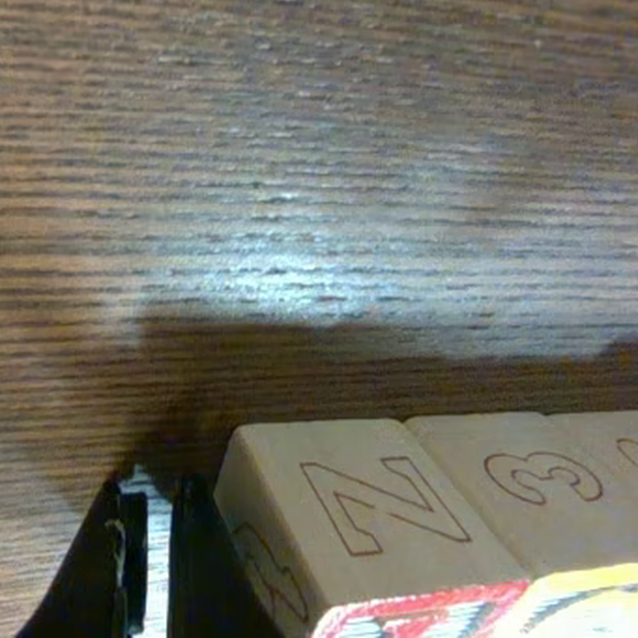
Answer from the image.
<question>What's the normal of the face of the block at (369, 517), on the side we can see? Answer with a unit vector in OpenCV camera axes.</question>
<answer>(0.26, -0.85, -0.47)</answer>
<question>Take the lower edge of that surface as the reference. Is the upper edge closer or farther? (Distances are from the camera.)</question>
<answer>Farther</answer>
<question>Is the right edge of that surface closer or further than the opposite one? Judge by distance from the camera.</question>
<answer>Further</answer>
